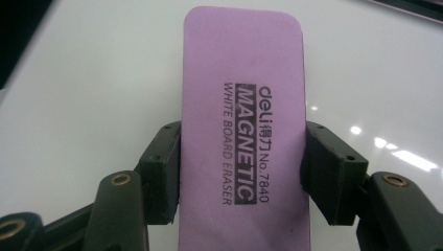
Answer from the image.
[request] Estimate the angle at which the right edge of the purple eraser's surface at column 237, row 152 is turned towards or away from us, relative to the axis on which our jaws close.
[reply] Away from us by 6°
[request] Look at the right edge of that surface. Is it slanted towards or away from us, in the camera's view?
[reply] Away from us
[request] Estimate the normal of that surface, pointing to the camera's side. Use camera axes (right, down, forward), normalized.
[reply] x=0.11, y=-0.10, z=-0.99
